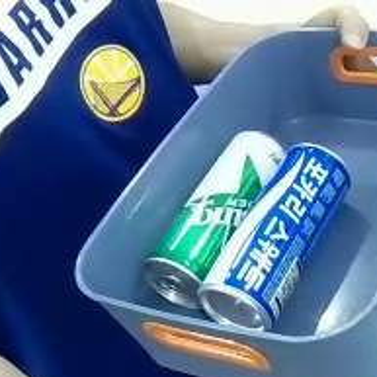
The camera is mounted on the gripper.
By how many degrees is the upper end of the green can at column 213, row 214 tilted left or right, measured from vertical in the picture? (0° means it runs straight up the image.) Right by 34°.
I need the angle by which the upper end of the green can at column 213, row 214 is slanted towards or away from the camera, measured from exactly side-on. Away from the camera by 29°.
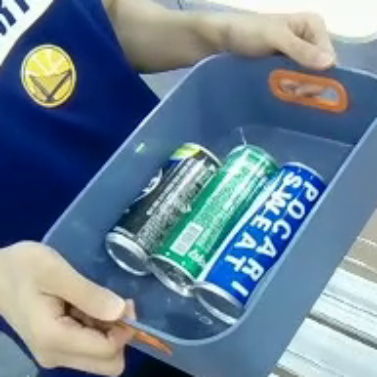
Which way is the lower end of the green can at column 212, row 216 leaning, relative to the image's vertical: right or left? Left.
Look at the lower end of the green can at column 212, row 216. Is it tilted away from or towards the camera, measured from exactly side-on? Towards the camera.
